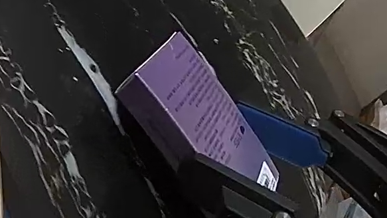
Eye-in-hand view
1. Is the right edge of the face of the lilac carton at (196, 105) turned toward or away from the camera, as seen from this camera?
away
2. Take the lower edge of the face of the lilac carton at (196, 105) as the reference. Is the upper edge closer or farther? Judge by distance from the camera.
farther
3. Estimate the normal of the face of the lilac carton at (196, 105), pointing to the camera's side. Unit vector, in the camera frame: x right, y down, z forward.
(0.70, -0.45, -0.56)
